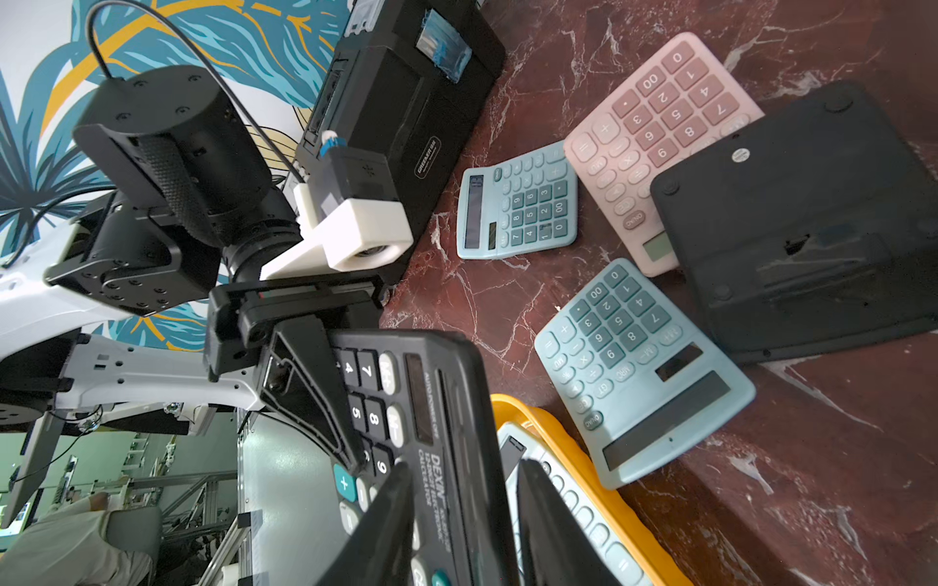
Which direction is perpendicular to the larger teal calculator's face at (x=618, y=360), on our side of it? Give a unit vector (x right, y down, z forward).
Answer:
x=-0.73, y=-0.32, z=-0.61
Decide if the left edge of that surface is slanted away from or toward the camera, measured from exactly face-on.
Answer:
away
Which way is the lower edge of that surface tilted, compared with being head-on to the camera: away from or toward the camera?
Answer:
toward
